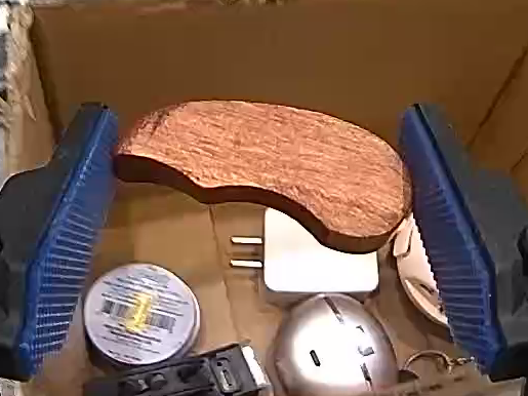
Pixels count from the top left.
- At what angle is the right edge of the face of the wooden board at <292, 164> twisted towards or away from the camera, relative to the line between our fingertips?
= 1 degree away.
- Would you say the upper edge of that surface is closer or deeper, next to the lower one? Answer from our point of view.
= Deeper.
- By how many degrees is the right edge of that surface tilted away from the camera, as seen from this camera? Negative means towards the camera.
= 4
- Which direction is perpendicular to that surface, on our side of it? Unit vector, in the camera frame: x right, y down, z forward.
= x=0.03, y=-0.34, z=-0.94
